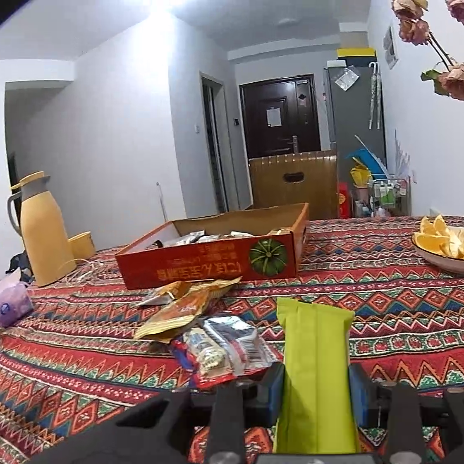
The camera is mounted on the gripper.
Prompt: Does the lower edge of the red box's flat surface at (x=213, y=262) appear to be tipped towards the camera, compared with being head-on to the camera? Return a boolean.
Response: False

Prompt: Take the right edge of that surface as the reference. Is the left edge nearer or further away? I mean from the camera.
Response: Further away.

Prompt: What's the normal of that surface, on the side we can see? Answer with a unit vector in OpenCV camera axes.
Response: x=-0.30, y=0.32, z=-0.90

